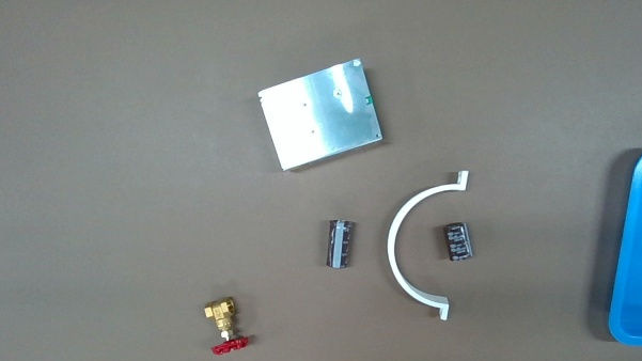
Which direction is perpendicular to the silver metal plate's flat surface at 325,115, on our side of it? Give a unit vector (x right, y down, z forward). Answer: [-0.08, 0.01, -1.00]
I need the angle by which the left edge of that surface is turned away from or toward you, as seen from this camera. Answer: Away from me by 4 degrees.
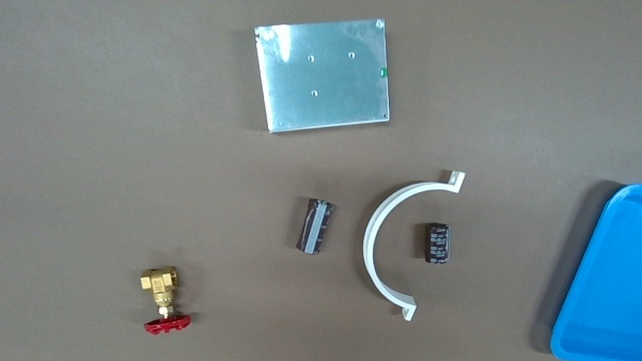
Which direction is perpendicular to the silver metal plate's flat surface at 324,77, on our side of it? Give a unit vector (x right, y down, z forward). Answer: [0.12, 0.14, -0.98]
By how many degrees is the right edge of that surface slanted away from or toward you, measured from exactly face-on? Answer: Away from me by 7 degrees.
